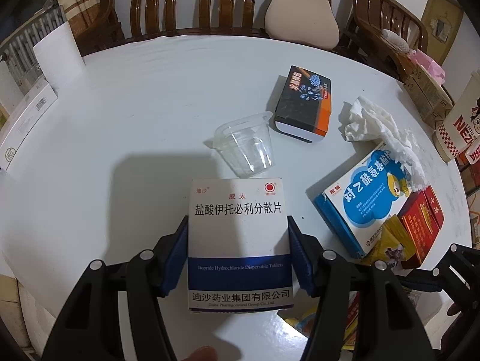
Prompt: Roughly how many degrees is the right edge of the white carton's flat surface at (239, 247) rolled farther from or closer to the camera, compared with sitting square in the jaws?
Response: 0 deg

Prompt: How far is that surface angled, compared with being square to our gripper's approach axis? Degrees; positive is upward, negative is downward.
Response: 43

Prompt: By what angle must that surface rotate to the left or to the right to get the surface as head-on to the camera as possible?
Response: turn it 1 deg to the left

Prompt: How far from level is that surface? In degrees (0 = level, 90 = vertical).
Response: 2 deg

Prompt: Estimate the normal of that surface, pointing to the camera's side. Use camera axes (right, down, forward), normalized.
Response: [0.02, -0.43, -0.90]

